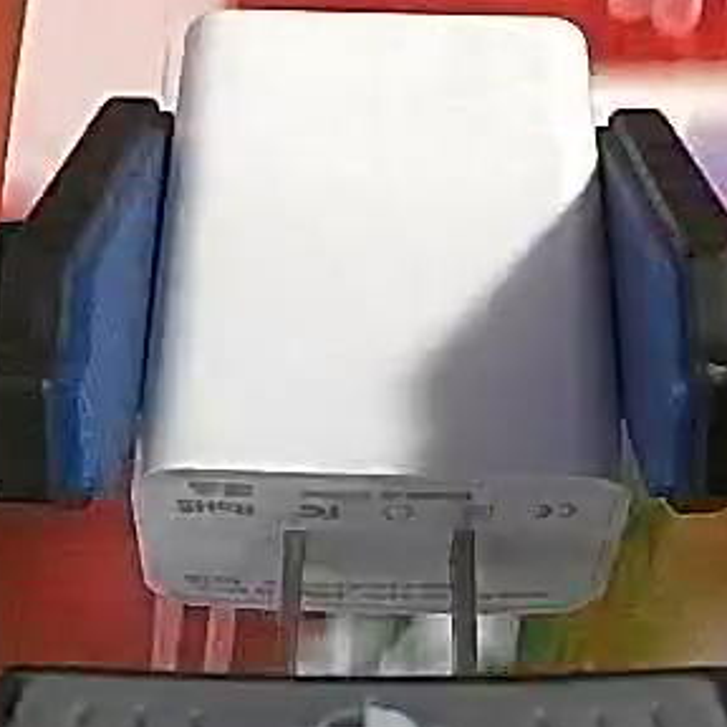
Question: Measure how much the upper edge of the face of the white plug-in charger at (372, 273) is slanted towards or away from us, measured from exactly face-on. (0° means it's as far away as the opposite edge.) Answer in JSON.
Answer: {"direction": "away", "degrees": 30}

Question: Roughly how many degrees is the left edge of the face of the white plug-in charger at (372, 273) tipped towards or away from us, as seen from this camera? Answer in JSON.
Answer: {"direction": "towards", "degrees": 2}

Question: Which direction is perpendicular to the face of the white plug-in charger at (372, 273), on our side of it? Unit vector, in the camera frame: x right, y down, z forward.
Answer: [0.02, -0.46, -0.89]

